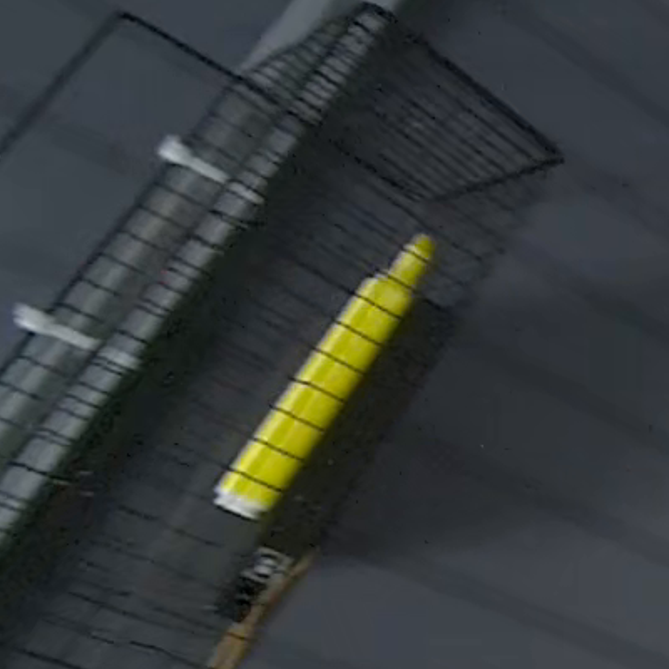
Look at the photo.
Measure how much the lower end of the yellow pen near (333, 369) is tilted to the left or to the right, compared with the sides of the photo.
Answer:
36° left.
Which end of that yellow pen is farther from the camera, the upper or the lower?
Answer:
Upper.
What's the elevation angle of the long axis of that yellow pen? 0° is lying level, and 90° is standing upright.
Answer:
3°.
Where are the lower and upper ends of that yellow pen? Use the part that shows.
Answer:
(231, 512) and (429, 235)
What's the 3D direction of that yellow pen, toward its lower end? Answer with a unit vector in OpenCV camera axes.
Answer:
[-0.52, 0.83, -0.21]
